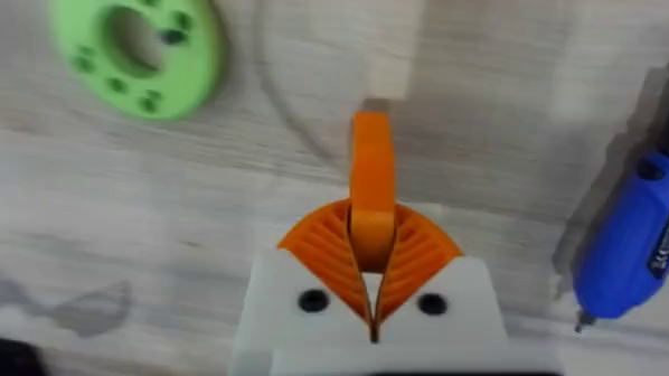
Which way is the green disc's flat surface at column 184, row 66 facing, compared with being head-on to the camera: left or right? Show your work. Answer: Normal (right, down, forward): [-0.14, 0.54, -0.83]
Result: Left.
